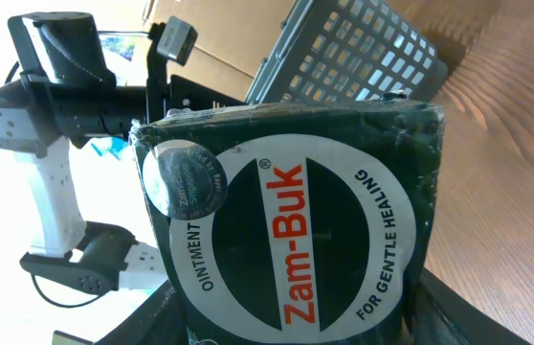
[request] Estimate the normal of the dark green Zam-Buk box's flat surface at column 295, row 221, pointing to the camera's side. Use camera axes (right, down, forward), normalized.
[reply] x=-0.05, y=0.29, z=-0.96
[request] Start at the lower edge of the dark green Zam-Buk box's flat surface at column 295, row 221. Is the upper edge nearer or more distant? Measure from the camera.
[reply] Nearer.
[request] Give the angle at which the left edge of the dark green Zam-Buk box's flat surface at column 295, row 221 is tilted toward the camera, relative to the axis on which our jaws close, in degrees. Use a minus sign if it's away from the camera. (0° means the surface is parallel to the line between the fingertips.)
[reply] 1
